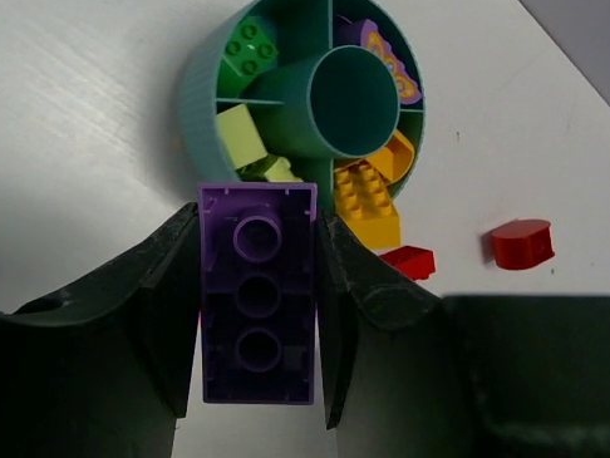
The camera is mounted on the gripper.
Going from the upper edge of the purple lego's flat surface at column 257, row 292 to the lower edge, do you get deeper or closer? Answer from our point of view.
deeper
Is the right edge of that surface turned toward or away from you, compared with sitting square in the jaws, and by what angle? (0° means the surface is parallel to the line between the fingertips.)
1° away
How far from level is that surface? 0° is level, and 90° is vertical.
27°
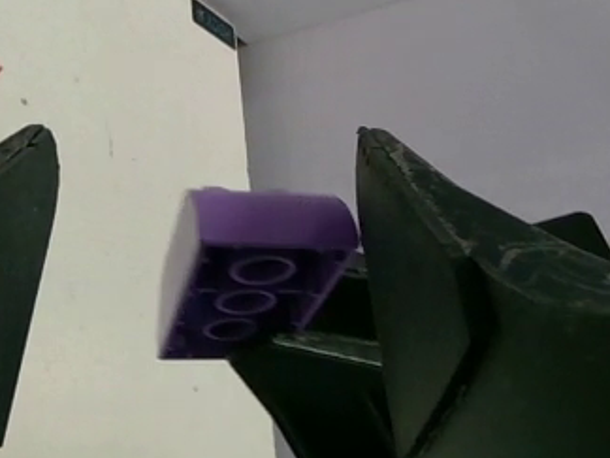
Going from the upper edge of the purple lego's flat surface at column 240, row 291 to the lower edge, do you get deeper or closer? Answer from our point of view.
deeper
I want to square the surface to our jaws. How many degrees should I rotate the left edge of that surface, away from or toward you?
turn it 5° away from me
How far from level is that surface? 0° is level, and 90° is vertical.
80°
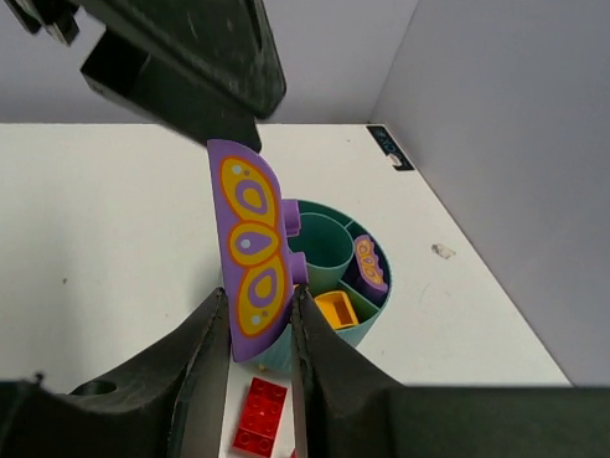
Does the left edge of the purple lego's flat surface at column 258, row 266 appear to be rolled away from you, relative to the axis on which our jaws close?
no
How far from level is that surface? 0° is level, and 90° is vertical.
41°
